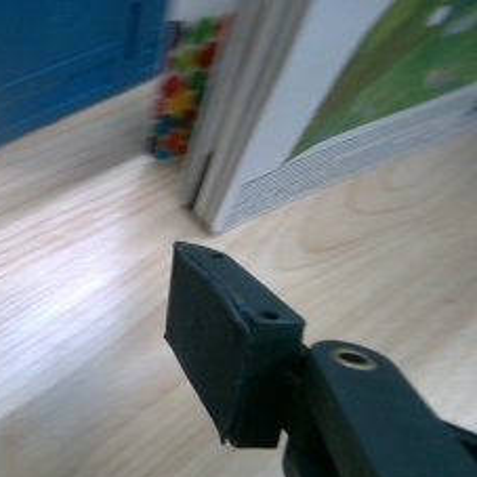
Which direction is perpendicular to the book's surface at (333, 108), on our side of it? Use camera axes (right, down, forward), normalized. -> [0.64, 0.66, -0.40]
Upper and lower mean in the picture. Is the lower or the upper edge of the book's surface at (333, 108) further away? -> lower
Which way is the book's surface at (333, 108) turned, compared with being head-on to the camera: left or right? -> right
